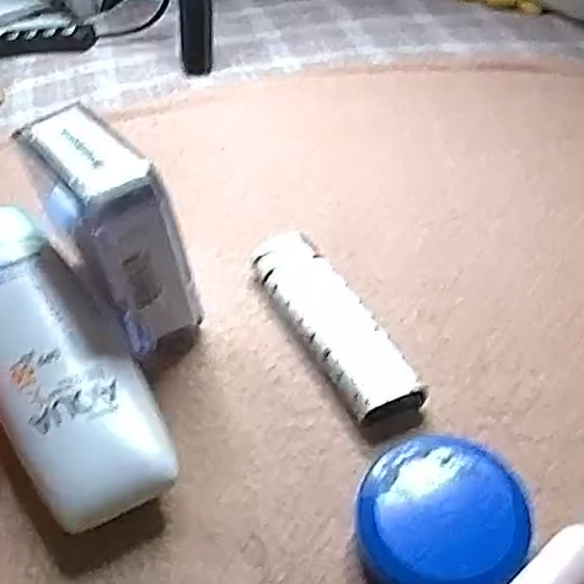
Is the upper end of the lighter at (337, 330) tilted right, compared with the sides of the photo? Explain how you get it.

Ends: upper (264, 241); lower (405, 424)
Result: no

